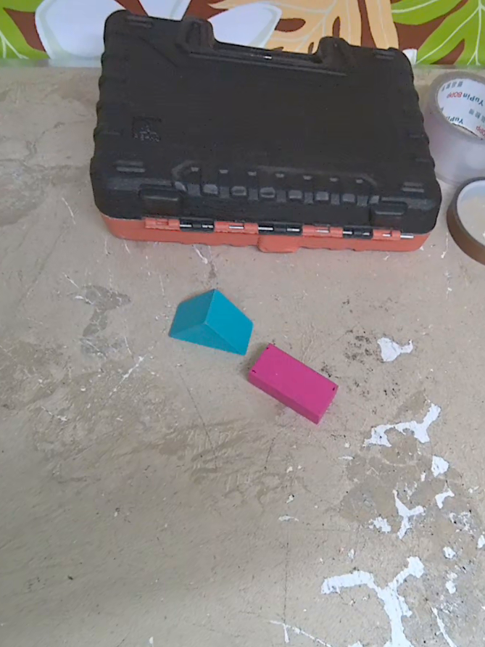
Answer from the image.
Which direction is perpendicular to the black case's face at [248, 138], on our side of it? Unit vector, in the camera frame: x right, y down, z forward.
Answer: [0.01, -0.57, -0.82]
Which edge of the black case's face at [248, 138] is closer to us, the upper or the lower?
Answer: the lower edge
